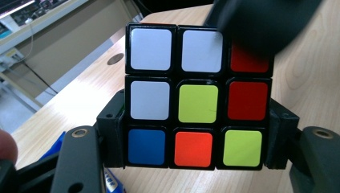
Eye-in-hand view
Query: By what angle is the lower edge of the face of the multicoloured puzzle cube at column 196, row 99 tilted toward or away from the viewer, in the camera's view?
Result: 7 deg away
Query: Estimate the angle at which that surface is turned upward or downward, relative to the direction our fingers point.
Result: 12 deg up
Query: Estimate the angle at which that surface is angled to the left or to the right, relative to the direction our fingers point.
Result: 3 deg left
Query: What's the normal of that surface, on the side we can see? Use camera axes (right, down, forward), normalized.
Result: [-0.05, 0.10, -0.99]
